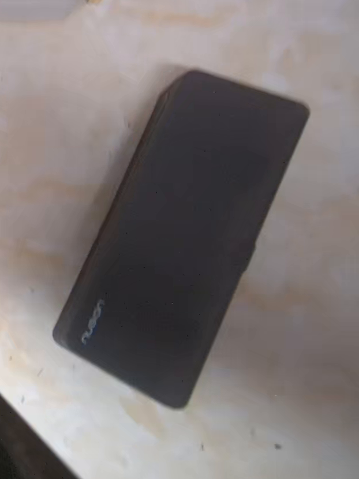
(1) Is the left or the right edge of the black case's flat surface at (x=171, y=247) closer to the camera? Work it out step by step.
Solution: Normal (right, down, forward): [0.48, -0.19, -0.86]
Result: Left.
